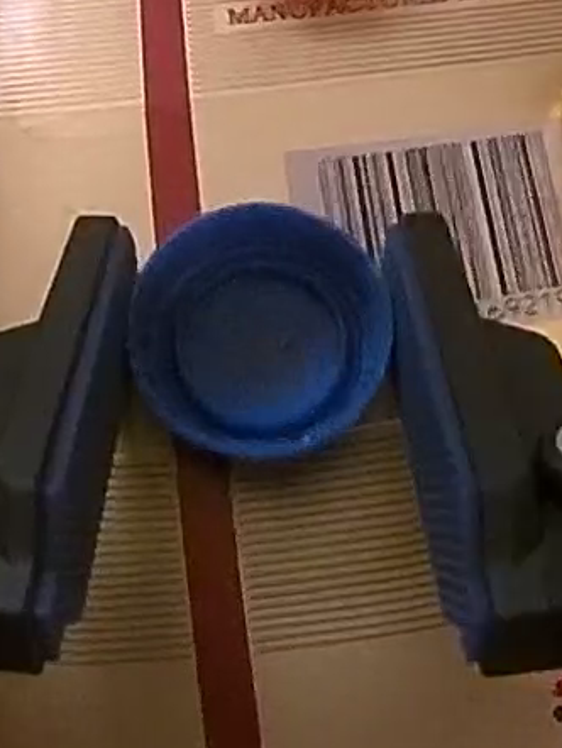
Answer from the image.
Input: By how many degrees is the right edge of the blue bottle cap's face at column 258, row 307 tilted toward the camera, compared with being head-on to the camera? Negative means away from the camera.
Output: -7
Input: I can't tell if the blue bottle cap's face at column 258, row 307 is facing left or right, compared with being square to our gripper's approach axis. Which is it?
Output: right
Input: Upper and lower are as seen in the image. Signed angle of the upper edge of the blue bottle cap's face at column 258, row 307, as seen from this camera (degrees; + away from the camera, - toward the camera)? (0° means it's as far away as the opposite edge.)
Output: -4
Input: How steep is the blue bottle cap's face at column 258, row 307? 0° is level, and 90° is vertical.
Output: 26 deg
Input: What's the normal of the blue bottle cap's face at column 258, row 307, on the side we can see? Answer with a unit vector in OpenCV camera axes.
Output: (0.15, 0.14, -0.98)
